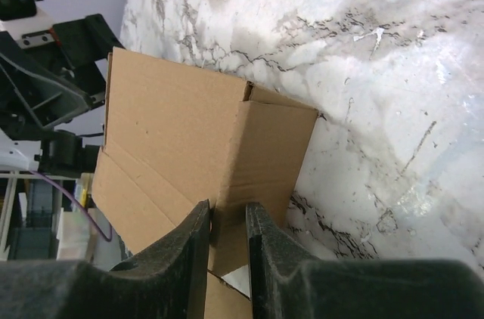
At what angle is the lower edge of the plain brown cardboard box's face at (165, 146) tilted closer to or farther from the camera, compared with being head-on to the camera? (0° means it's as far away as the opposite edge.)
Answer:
2 degrees closer to the camera.
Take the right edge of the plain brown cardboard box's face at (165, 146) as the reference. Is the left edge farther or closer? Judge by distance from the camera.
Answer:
Farther.
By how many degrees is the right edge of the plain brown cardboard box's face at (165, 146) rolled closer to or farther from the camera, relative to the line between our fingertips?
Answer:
49 degrees closer to the camera.
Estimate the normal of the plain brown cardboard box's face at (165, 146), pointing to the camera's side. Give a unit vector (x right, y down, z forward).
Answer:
x=-0.75, y=0.00, z=-0.67
